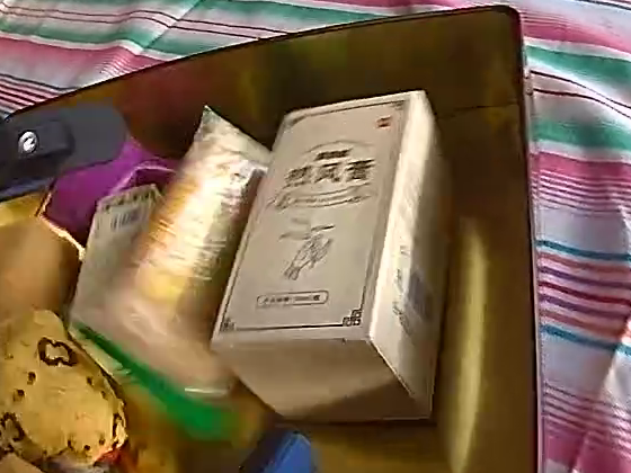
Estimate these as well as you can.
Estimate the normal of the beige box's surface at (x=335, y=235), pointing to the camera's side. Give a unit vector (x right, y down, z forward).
(-0.40, -0.59, -0.70)
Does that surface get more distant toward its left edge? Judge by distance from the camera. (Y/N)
Y
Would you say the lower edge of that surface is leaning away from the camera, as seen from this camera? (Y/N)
N
